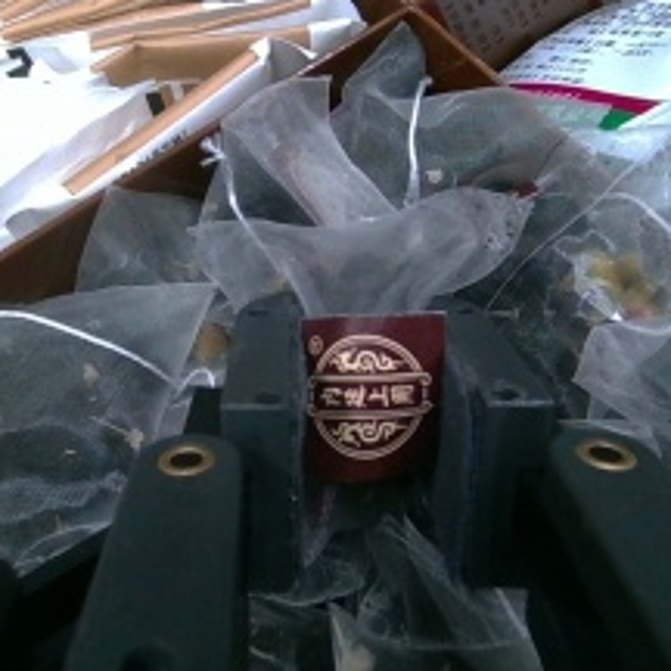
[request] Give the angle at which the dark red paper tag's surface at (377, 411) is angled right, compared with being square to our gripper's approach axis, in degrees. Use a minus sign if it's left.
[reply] -1
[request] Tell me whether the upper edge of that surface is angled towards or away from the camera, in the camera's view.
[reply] towards
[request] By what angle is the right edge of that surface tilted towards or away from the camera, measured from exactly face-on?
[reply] away by 6 degrees
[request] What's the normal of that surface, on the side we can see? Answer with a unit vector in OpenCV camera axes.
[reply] [0.05, 0.09, -0.99]
